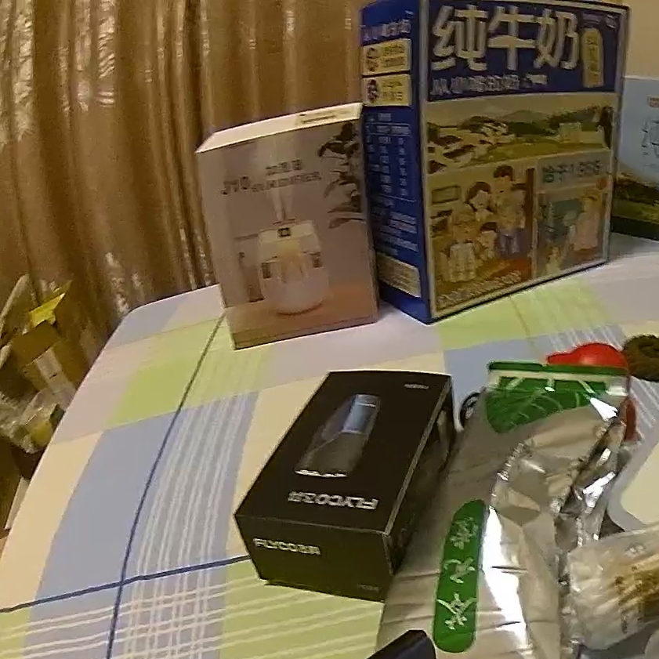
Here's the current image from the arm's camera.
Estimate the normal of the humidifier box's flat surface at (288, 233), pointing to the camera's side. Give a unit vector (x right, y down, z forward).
(-0.05, 0.41, -0.91)
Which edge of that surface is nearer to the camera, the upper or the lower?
the upper edge
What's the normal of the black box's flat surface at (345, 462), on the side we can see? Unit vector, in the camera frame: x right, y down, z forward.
(-0.17, -0.89, -0.43)
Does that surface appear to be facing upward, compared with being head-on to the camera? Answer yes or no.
yes
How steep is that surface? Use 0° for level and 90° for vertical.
2 degrees
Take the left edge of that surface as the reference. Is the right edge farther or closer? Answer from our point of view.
closer
